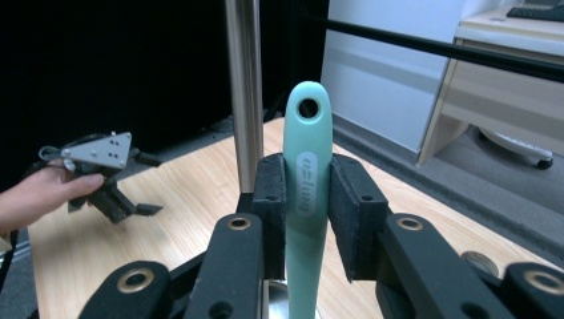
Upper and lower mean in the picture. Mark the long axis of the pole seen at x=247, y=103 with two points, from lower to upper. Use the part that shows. x=249, y=196 and x=245, y=0
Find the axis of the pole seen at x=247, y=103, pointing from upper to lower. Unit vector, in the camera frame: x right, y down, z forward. (-0.04, 0.85, 0.52)
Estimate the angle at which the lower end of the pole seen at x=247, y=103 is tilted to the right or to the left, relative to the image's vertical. 1 degree to the right
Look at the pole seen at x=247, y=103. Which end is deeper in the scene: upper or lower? the lower end
